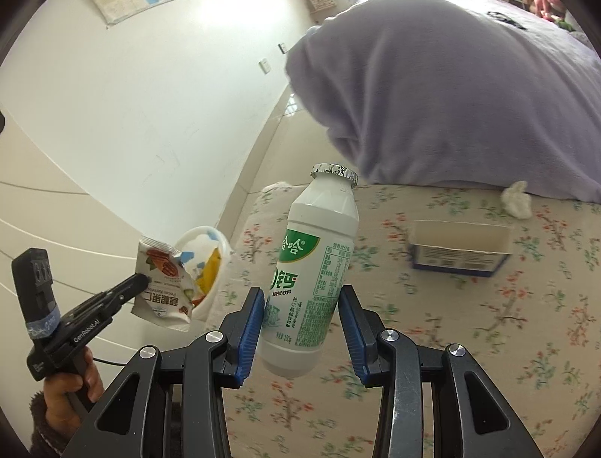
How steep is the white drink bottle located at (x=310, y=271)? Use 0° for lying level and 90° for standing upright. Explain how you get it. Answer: Ends: upper (x=337, y=164); lower (x=281, y=376)
Axis, lower to upper (right, down, forward): (0.25, -0.97, -0.01)
Up: (-0.42, -0.50, -0.76)
Result: 22°
